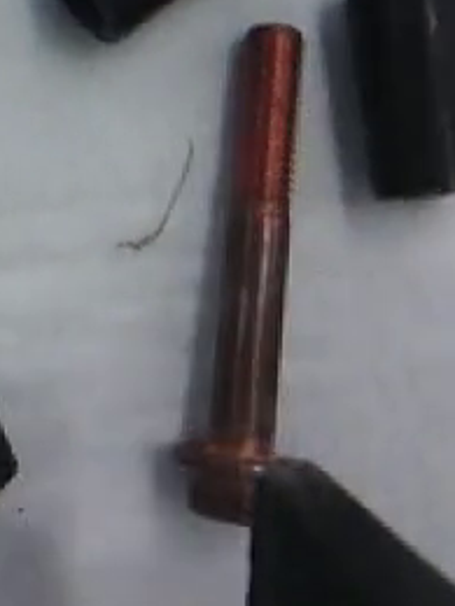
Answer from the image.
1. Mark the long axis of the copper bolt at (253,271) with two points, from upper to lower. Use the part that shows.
(275,25) and (233,522)
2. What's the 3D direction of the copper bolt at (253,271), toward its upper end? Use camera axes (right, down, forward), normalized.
x=0.09, y=-1.00, z=-0.03
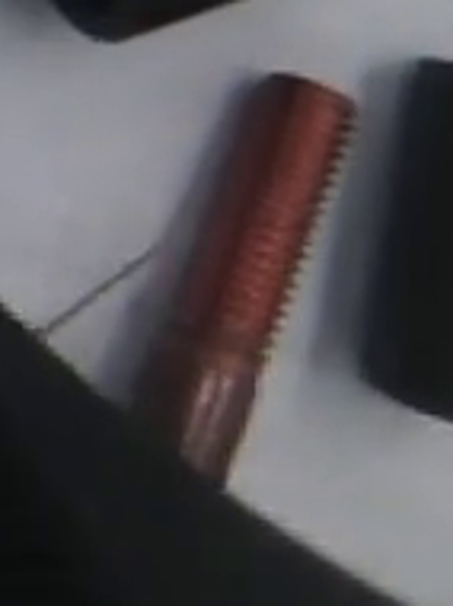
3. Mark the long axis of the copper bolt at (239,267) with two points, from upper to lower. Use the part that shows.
(306,78) and (170,459)
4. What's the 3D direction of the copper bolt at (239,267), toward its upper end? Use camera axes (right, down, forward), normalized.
x=0.36, y=-0.93, z=0.10
